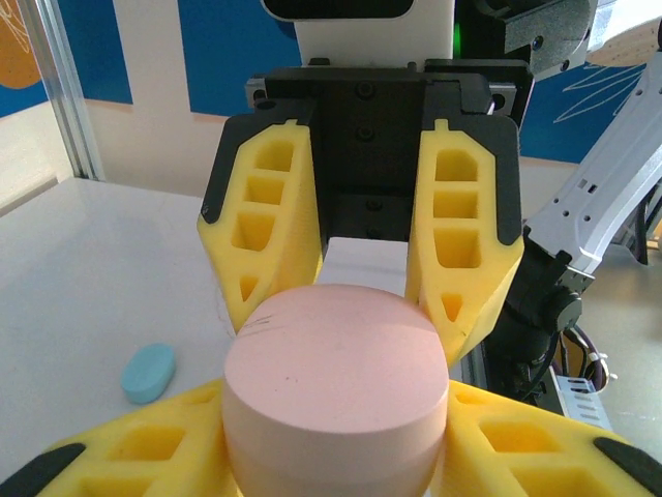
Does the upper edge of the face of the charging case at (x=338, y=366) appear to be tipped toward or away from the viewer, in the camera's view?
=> away from the viewer
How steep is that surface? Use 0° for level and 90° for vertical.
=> 12°
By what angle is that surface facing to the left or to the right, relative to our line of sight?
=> to the right by 5°
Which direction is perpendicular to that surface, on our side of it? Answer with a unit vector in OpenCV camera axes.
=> (0.04, -0.92, -0.39)
